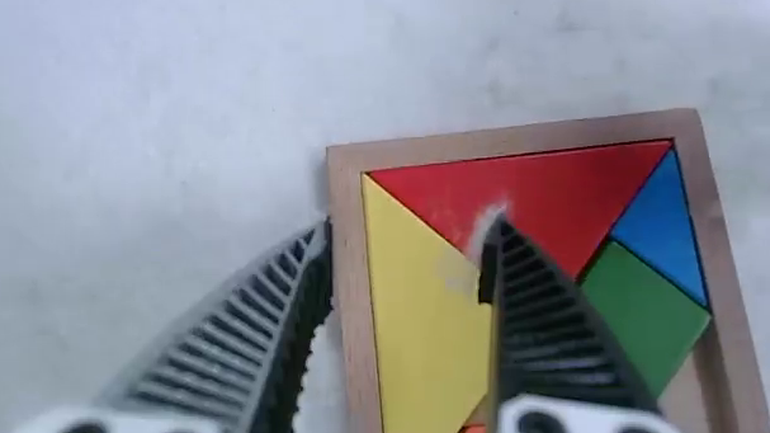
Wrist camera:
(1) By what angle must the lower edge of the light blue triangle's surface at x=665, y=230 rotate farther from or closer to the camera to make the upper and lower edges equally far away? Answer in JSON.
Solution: {"turn": "farther", "degrees": 5}
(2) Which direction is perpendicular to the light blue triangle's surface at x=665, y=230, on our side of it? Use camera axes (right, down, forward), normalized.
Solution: (0.03, -0.09, -1.00)
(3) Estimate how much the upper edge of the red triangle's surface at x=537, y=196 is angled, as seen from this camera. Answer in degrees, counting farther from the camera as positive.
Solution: 8
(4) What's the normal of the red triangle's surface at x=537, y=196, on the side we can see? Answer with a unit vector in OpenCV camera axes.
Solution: (0.01, -0.09, -1.00)
